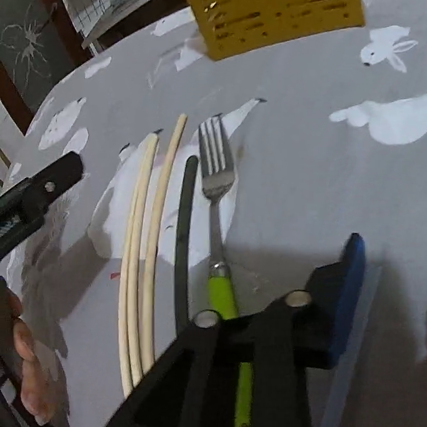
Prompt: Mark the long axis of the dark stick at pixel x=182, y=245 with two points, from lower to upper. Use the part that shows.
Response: x=182, y=337 and x=193, y=155

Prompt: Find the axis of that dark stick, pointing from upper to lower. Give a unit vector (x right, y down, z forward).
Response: [-0.07, 0.85, -0.52]

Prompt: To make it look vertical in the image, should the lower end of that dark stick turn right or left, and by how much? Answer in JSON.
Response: {"turn": "right", "degrees": 3}

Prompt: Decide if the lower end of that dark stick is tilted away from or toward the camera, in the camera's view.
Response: toward

